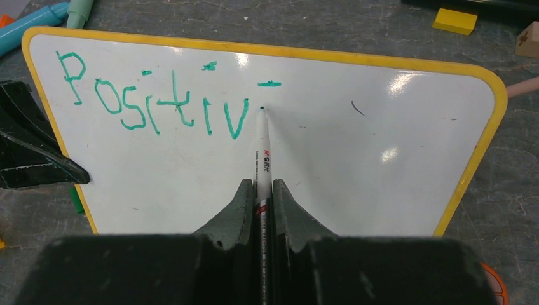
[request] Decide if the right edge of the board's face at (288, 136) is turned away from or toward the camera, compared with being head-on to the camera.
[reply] Toward the camera
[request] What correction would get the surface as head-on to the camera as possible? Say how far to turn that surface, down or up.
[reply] Turn it 24° up
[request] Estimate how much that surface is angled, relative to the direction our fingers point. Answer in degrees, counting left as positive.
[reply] 16
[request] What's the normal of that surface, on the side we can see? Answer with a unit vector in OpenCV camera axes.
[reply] (-0.25, 0.45, -0.86)
